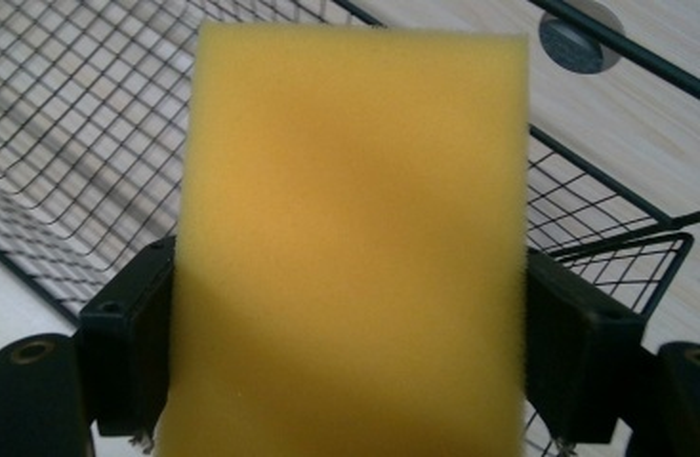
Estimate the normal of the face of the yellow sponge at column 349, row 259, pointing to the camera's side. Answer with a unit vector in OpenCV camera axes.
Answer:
x=0.10, y=-0.06, z=-0.99
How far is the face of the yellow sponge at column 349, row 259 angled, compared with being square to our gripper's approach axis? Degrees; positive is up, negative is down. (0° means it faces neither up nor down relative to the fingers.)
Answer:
22
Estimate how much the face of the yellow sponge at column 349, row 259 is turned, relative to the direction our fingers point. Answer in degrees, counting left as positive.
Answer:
2
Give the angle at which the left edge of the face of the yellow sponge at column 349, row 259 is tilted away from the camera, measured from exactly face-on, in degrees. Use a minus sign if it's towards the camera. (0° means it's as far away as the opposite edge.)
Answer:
-6
